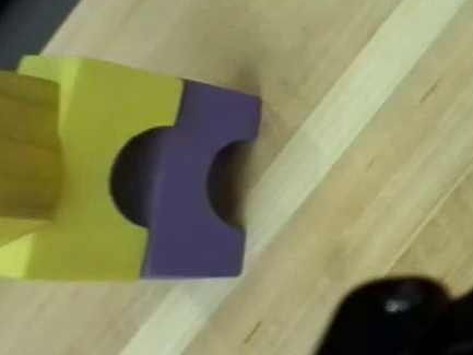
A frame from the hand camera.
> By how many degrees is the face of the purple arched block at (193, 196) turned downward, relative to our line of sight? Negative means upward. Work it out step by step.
Normal (right, down, forward): (0.64, -0.05, -0.77)
Result: -2
